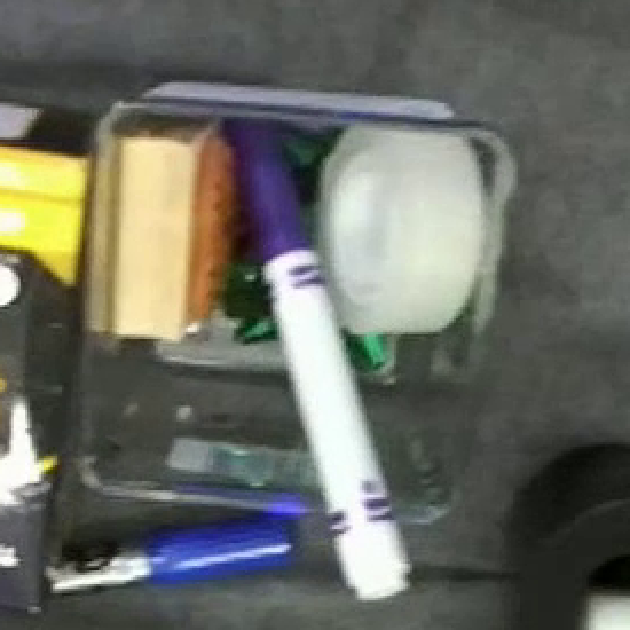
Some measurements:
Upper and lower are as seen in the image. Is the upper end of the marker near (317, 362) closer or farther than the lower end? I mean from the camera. Farther
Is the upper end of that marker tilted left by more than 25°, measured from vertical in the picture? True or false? False
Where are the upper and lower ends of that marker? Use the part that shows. (247, 114) and (383, 598)
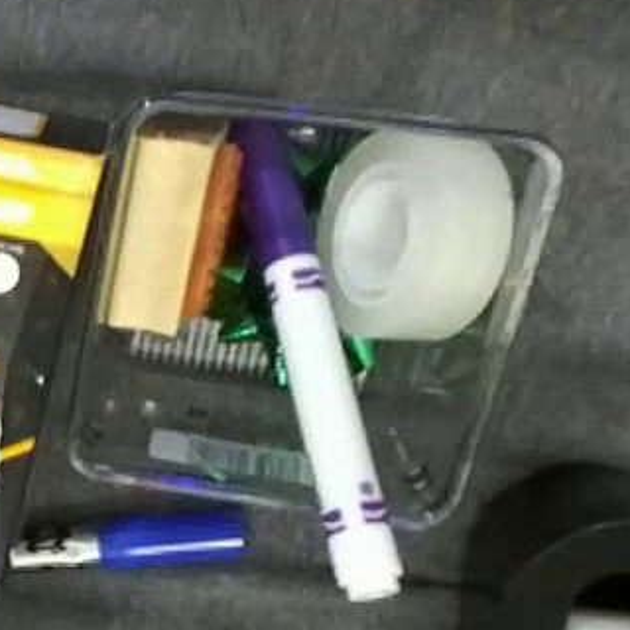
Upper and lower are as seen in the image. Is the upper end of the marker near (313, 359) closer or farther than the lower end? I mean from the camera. Farther
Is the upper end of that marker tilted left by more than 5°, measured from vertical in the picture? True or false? True
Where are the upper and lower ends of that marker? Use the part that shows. (247, 116) and (377, 599)
